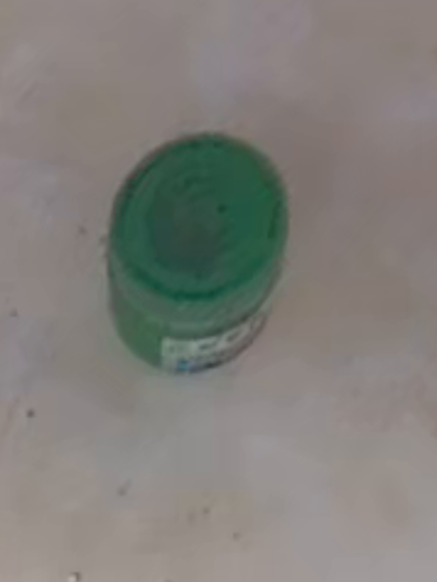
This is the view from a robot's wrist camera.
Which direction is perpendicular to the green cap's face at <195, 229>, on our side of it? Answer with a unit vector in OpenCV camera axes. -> (-0.01, -0.30, -0.95)
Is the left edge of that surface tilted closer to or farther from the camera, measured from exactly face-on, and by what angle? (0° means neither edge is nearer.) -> 2 degrees farther.
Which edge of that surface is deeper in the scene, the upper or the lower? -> Upper.
